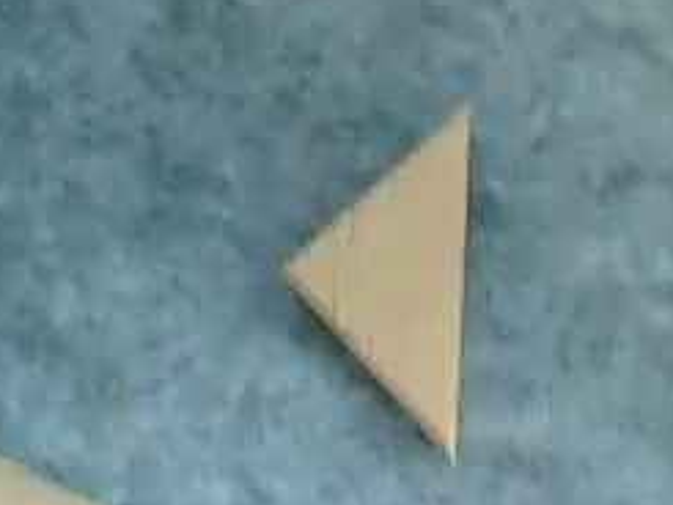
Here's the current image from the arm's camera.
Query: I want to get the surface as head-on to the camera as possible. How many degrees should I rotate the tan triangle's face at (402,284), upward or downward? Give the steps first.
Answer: Normal (right, down, forward): [-0.06, -0.12, -0.99]
Result: Turn it 5° down
